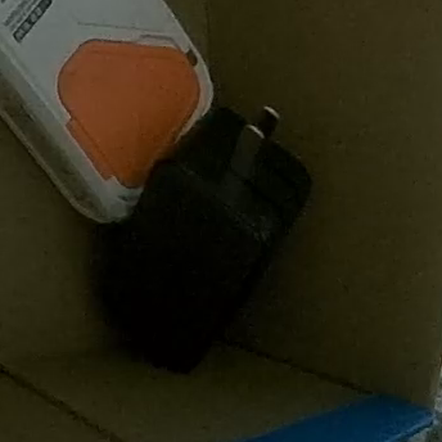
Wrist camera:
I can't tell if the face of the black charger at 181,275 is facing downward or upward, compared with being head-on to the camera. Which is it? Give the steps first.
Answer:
Normal (right, down, forward): x=-0.34, y=0.36, z=-0.87
Result: Down
